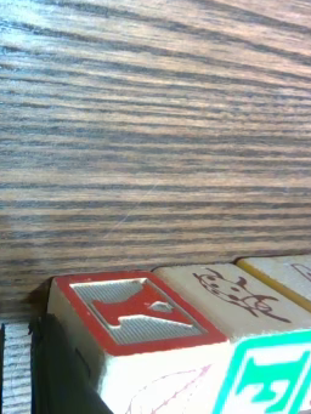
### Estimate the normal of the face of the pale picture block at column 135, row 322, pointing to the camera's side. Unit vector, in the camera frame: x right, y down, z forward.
(0.20, -0.93, -0.31)

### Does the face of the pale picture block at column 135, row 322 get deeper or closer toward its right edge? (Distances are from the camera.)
Deeper.

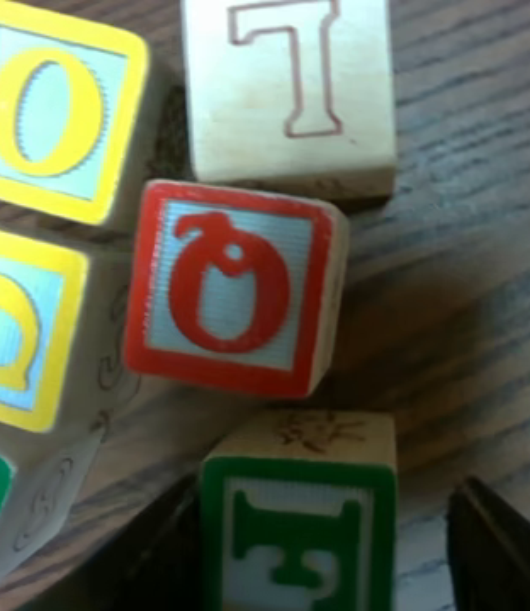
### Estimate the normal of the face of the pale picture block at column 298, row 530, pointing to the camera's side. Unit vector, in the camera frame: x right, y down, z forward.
(-0.18, 0.07, -0.98)

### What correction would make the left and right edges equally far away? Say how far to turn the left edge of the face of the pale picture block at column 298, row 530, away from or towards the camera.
Turn it towards the camera by 8°.

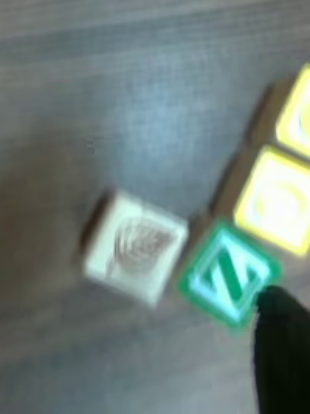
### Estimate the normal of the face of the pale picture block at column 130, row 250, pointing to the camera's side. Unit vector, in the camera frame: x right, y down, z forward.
(0.13, 0.09, -0.99)

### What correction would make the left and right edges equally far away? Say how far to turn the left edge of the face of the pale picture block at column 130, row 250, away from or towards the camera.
Turn it away from the camera by 5°.

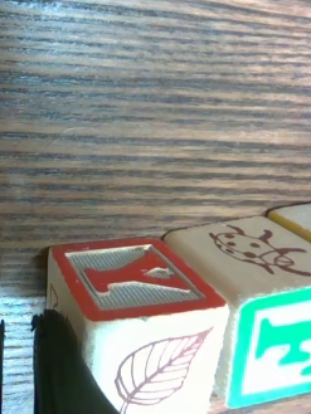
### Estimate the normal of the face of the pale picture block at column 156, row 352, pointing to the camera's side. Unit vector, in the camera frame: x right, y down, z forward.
(0.46, 0.36, -0.81)

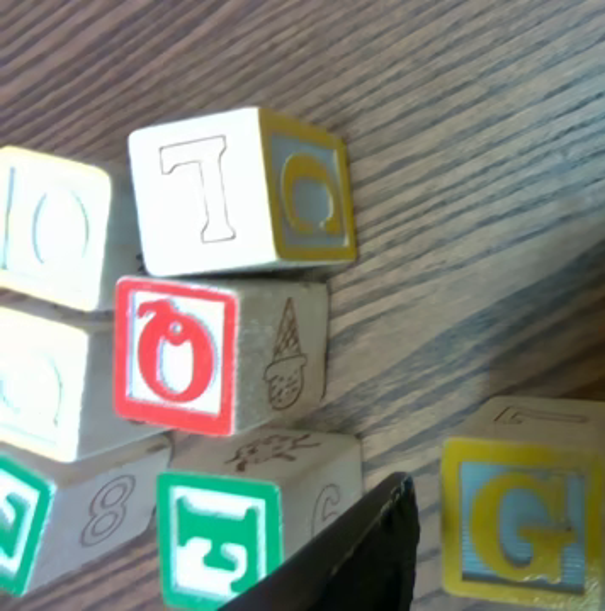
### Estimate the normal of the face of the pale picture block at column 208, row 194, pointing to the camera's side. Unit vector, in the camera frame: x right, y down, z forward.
(-0.57, 0.08, -0.82)

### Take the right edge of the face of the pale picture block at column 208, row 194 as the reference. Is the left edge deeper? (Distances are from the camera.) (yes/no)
Yes.

